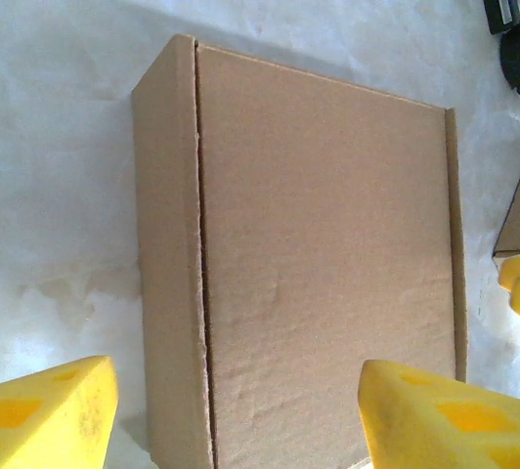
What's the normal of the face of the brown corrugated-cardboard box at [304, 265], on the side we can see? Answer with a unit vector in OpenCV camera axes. [0.60, -0.03, -0.80]
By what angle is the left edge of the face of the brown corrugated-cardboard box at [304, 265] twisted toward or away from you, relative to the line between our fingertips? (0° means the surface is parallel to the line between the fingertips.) 34° toward me
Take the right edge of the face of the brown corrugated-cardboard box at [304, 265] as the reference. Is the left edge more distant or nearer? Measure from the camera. nearer
